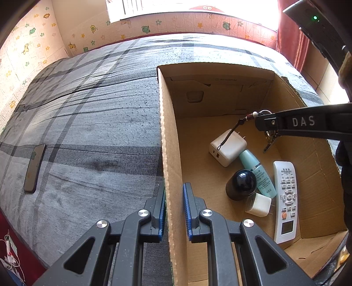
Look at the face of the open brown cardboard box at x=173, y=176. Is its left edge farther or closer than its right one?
closer
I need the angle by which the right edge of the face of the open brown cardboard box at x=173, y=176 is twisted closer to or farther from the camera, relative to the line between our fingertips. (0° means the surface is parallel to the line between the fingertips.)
71 degrees farther from the camera
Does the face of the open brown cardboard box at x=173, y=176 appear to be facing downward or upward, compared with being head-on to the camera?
upward
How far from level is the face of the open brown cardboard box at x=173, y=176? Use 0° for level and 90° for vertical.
75 degrees
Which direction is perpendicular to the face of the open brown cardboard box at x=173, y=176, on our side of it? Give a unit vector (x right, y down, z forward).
(0.95, -0.24, -0.19)
